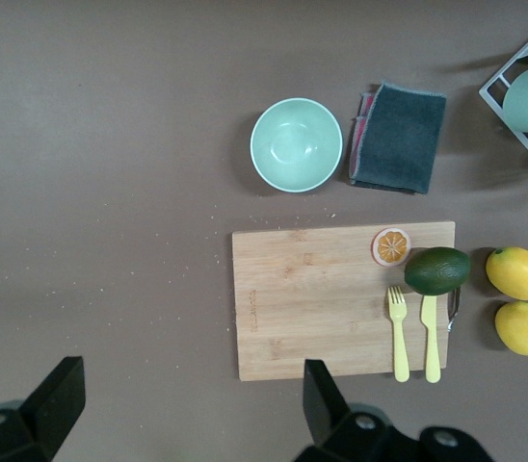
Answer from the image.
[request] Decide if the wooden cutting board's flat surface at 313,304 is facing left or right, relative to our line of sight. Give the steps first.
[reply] Normal (right, down, forward): [0.11, 0.18, -0.98]
Result: Right
